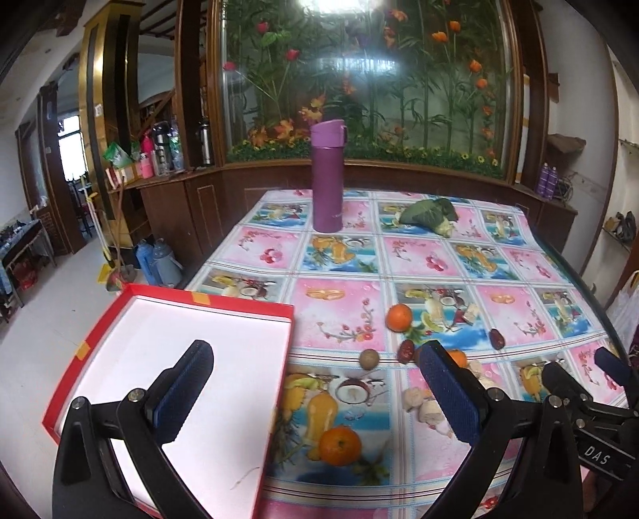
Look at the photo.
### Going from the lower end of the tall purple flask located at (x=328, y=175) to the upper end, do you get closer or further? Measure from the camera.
closer

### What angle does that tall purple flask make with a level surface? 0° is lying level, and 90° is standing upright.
88 degrees

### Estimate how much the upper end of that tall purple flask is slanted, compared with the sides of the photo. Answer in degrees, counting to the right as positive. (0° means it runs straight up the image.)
2

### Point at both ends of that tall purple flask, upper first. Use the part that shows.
(x=329, y=119) and (x=325, y=233)

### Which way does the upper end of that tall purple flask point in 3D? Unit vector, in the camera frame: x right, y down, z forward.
(0.02, -0.82, -0.57)

